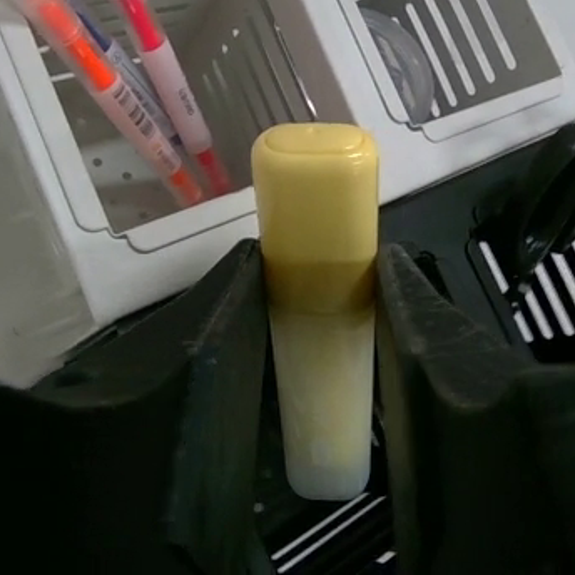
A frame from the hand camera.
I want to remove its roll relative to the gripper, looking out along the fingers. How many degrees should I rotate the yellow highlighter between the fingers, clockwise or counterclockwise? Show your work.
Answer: Ends: upper (304, 123); lower (336, 500)
Axis, lower to upper (right, down, forward): (-0.09, -0.73, -0.68)
Fingers: (0.05, -0.87, 0.50)
Result: turn it 2 degrees clockwise
